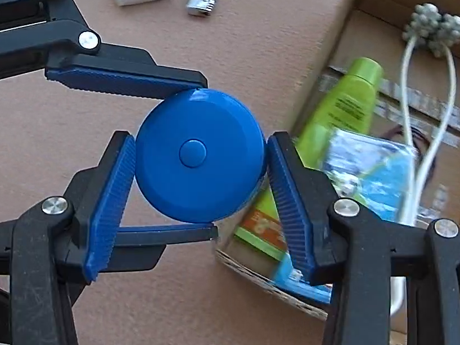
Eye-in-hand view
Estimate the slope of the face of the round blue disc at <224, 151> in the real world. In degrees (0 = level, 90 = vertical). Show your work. Normal (right, down, forward): x=-0.16, y=-0.02, z=-0.99
Up: x=0.00, y=-0.28, z=-0.96
Result: 18°
